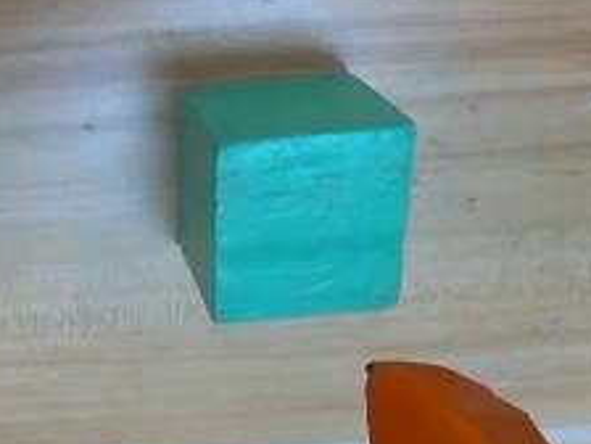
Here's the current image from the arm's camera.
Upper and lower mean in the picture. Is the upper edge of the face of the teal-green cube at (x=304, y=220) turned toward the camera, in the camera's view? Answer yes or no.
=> Yes.
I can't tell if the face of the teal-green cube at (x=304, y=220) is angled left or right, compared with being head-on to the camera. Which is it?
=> Right.
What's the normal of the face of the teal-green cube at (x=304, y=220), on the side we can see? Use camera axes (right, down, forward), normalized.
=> x=0.28, y=0.38, z=-0.88
